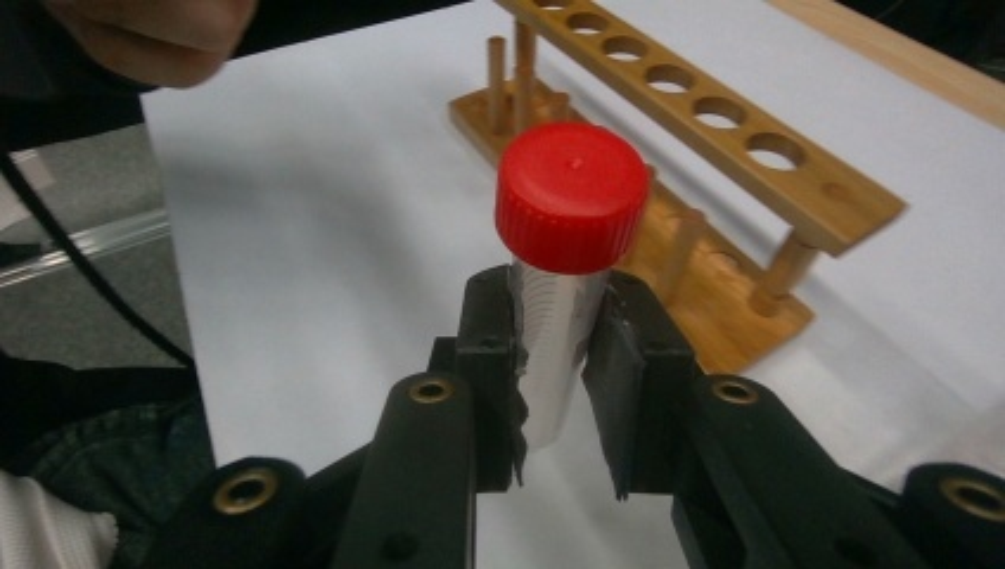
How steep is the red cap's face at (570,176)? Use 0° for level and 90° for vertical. 5°
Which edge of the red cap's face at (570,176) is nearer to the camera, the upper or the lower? the lower edge
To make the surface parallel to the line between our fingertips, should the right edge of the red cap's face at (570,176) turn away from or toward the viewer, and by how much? turn it 2° away from the viewer
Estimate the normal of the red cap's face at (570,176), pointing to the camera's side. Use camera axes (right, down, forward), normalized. (-0.02, -0.54, -0.84)
